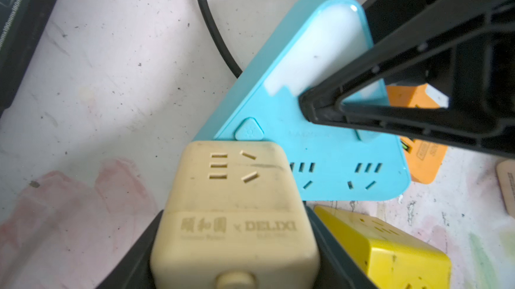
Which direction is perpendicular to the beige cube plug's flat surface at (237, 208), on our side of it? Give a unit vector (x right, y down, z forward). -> [0.08, -0.78, -0.61]
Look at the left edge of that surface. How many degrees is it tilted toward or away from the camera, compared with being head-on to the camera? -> toward the camera by 2°
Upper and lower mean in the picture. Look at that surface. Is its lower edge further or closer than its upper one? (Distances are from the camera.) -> closer
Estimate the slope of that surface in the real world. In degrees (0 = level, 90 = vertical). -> 56°
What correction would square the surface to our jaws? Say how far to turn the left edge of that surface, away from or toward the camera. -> turn it away from the camera by 1°
